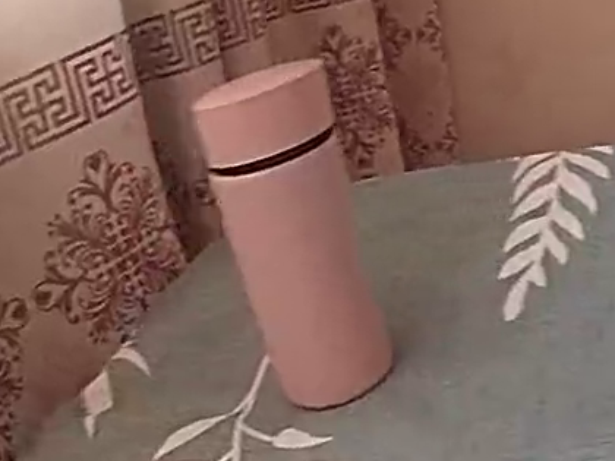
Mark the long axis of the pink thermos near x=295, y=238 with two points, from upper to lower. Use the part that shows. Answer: x=266, y=68 and x=337, y=407
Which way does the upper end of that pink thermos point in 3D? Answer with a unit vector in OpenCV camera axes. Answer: x=-0.22, y=-0.91, z=-0.36
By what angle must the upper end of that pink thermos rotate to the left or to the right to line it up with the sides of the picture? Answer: Turn it right by 12°.
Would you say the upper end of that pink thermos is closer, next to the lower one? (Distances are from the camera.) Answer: Yes.
